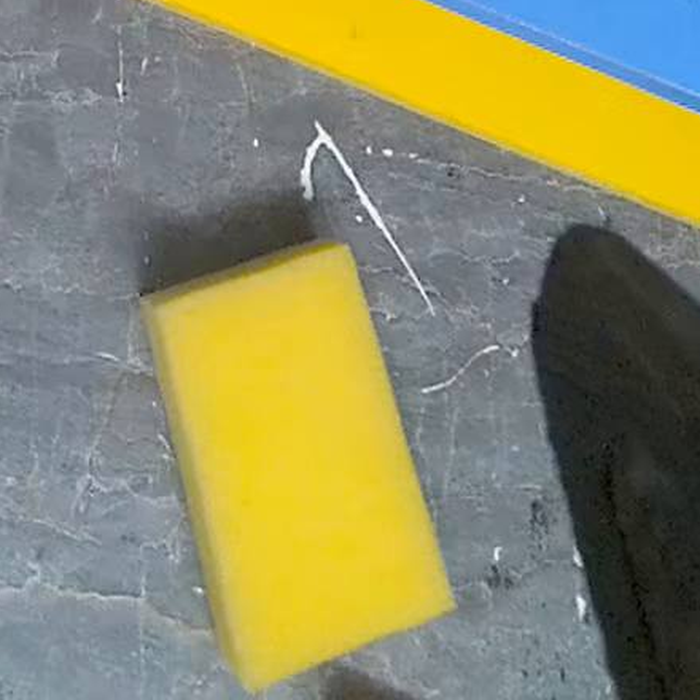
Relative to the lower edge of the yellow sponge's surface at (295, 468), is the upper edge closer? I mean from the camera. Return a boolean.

true

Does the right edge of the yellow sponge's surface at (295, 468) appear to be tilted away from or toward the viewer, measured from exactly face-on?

away from the viewer

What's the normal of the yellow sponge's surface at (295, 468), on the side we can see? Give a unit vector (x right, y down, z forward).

x=0.34, y=0.09, z=-0.93

